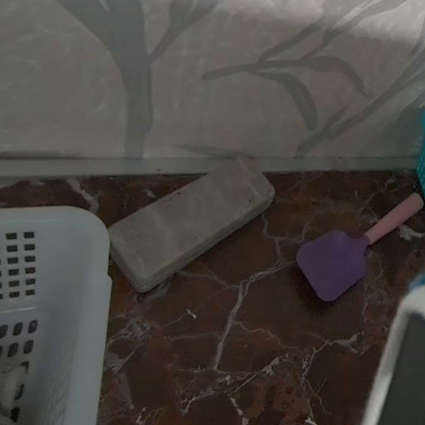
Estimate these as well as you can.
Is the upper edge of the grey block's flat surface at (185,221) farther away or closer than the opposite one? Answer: farther away
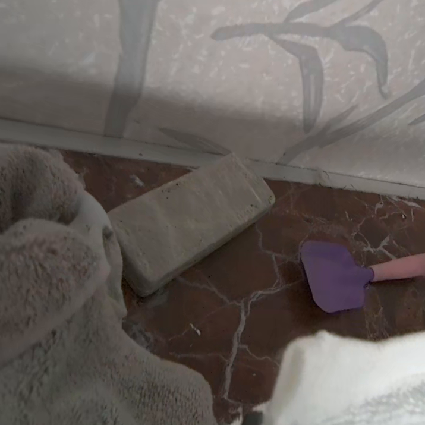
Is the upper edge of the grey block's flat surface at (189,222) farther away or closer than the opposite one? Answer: farther away
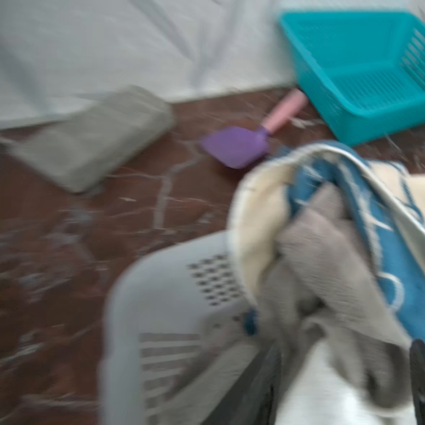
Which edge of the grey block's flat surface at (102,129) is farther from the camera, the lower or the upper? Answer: the upper edge
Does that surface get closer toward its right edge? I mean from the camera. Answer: yes
